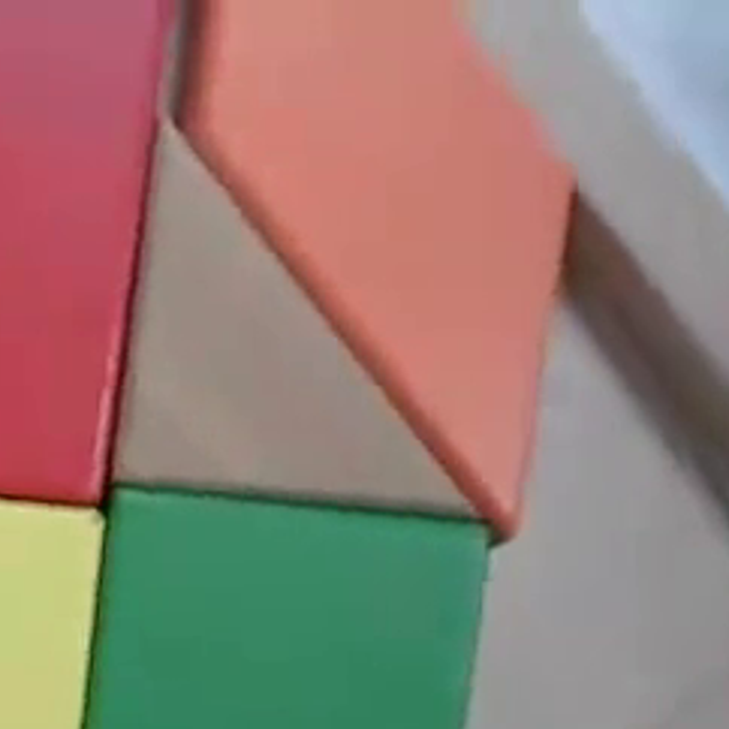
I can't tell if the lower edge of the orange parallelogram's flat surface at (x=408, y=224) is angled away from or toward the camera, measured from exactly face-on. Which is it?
Toward the camera
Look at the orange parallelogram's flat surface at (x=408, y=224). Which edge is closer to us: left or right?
The left edge
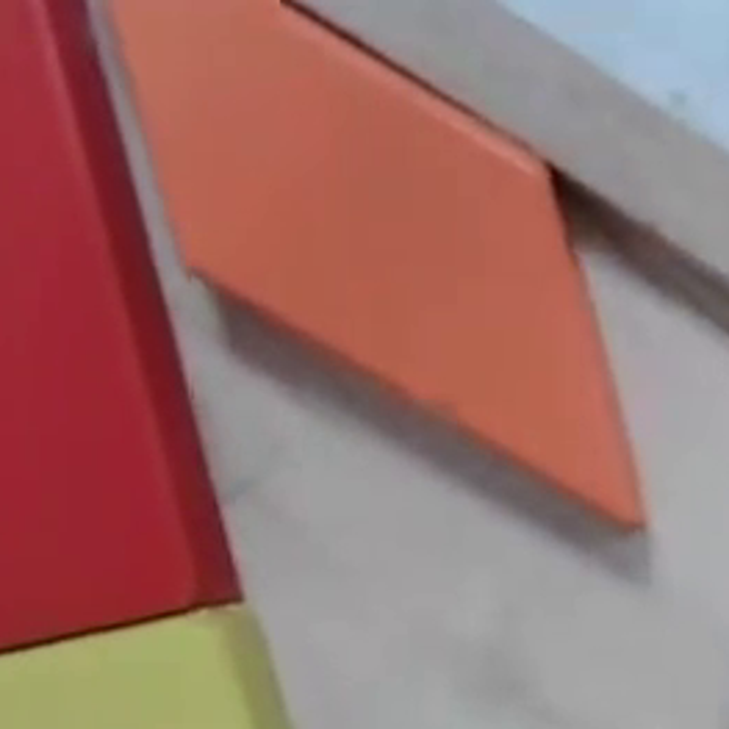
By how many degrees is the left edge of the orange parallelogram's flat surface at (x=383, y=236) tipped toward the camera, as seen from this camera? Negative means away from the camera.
-17
